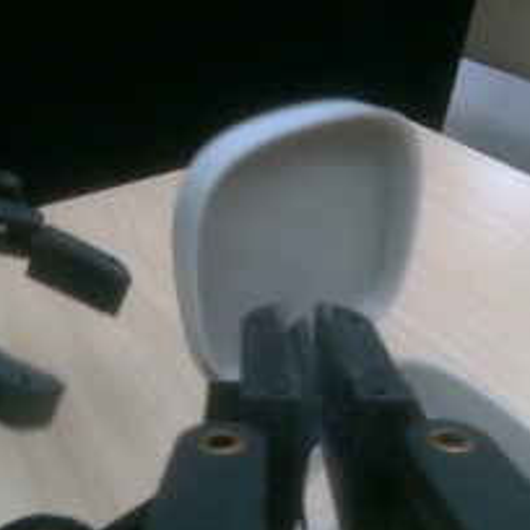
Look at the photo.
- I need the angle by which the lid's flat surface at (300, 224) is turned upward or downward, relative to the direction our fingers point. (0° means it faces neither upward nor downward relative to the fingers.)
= 21° downward
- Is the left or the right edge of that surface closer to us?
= The left edge
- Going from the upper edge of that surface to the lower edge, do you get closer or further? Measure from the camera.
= Further
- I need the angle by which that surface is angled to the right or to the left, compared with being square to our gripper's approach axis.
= 37° to the right
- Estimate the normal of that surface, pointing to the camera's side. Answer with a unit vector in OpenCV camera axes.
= x=0.60, y=0.46, z=-0.65
